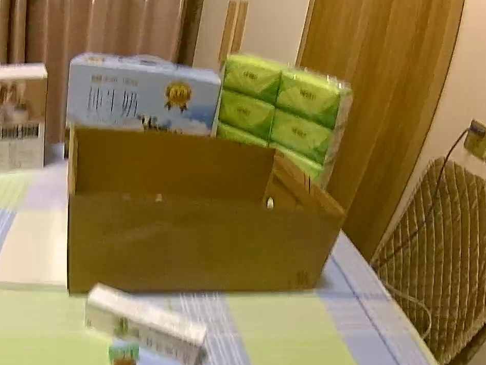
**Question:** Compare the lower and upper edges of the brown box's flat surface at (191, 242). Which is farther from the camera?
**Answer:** lower

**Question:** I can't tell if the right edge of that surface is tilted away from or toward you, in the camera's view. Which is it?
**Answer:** away

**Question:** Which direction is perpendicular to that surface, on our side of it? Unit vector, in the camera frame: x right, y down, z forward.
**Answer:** (0.35, 0.47, -0.81)

